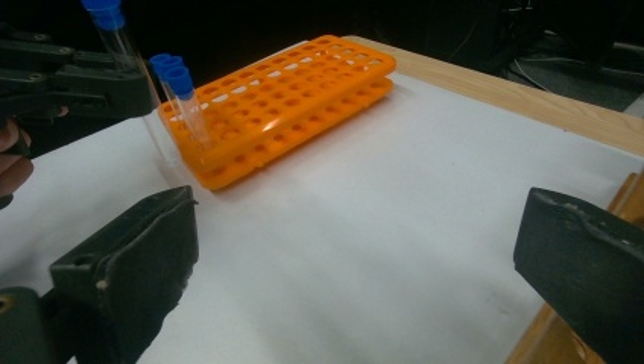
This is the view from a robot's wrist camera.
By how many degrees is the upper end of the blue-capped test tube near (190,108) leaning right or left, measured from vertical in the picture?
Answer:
21° left
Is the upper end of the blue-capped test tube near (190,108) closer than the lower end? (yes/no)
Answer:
yes
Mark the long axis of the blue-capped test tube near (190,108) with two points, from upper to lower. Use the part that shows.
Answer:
(174,67) and (205,146)
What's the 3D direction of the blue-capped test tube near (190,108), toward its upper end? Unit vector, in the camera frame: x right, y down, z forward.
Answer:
[0.00, -0.63, -0.78]
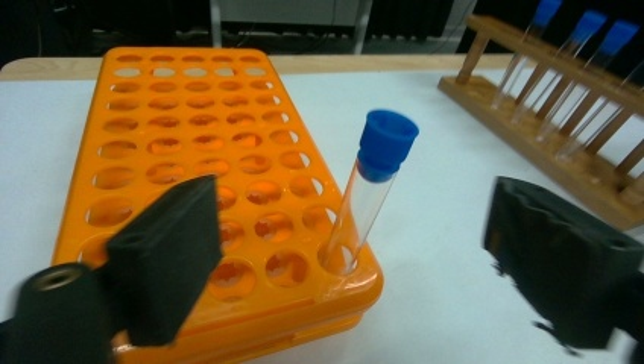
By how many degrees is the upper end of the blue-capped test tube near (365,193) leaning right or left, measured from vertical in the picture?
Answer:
23° right
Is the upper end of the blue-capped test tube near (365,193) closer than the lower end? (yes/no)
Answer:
yes
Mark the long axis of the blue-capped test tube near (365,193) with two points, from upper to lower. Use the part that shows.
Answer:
(399,114) and (331,272)
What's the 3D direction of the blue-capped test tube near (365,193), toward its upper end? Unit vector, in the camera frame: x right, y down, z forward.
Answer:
[0.20, -0.70, -0.68]
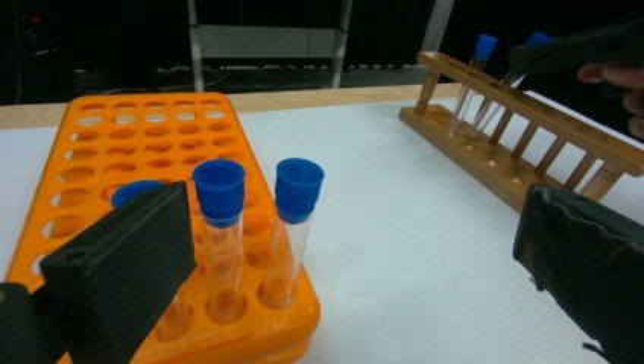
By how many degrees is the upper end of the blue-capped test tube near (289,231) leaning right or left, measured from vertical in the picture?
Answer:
11° right
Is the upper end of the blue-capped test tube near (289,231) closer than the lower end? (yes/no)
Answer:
yes
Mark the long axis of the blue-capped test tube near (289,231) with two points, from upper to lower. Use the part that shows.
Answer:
(303,159) and (275,309)
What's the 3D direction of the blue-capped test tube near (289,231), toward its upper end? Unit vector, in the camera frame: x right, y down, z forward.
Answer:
[0.19, -0.79, -0.59]
